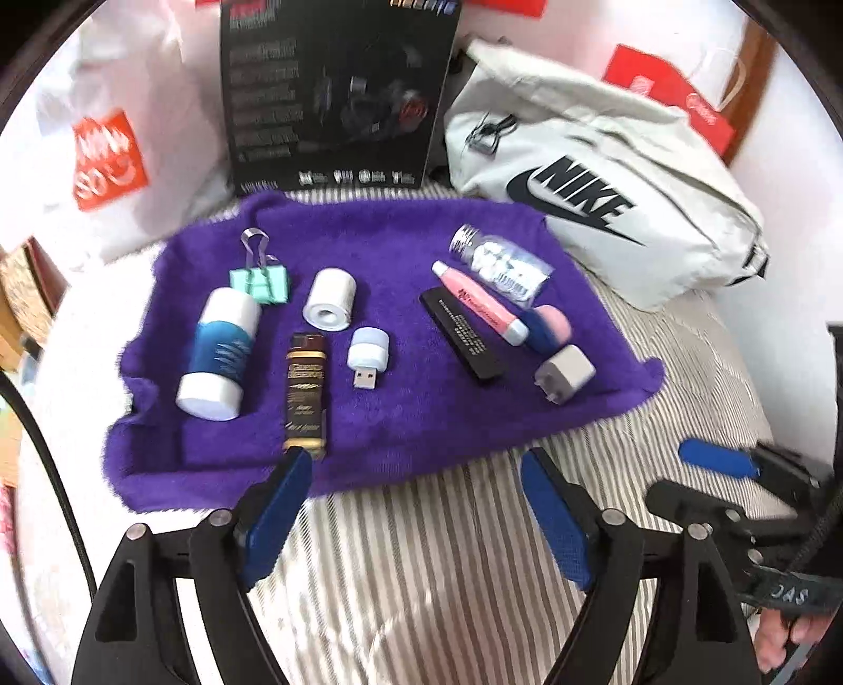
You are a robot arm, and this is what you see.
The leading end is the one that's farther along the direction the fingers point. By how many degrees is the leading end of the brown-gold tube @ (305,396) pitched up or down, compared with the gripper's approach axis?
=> Up by 46°.
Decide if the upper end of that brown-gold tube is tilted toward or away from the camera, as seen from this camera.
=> Away from the camera.
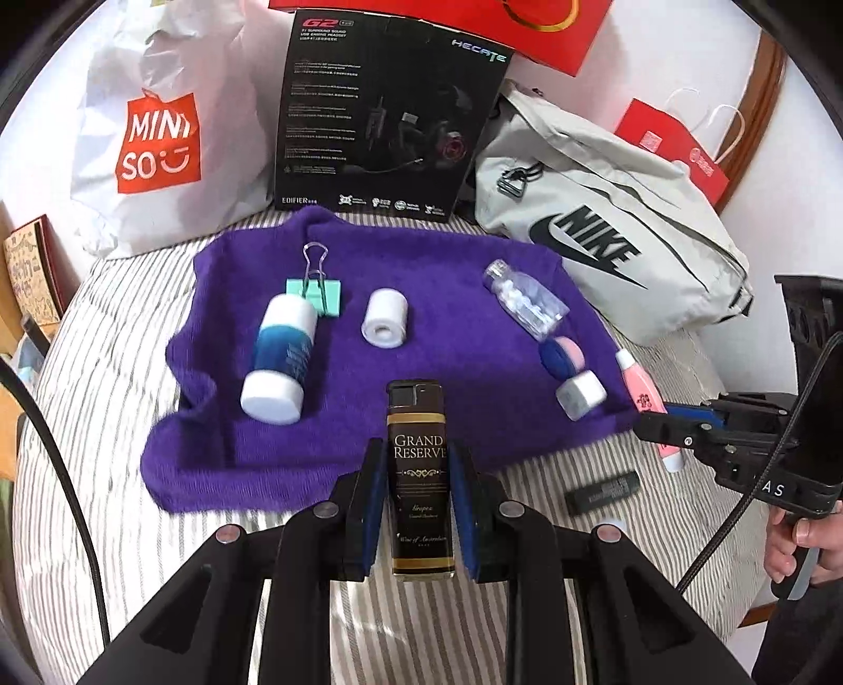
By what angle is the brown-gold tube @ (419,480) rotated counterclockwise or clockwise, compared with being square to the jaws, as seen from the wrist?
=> Counterclockwise by 2°.
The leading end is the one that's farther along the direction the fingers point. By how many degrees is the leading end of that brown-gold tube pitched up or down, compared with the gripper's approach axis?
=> Up by 50°.
